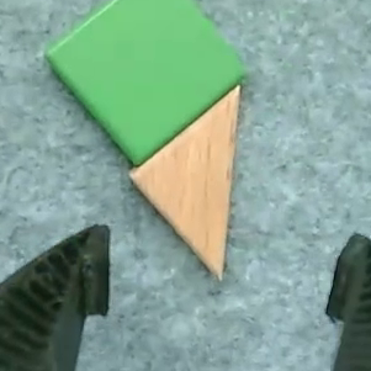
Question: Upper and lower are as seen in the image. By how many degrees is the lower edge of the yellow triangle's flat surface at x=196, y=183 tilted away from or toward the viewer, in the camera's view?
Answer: 8° away

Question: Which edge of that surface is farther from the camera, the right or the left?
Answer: right

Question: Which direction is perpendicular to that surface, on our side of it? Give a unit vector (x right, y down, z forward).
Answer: [0.18, 0.14, -0.97]

